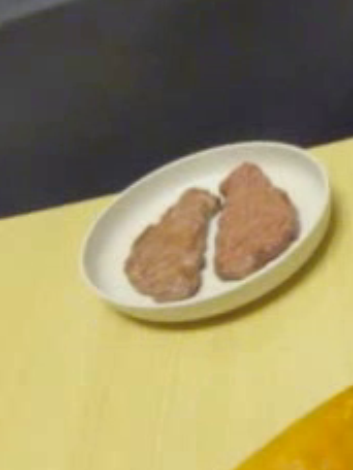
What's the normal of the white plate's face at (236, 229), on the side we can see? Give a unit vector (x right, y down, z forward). (-0.43, -0.72, -0.54)
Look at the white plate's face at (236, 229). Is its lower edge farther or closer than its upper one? closer
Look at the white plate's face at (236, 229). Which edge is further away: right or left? the left edge
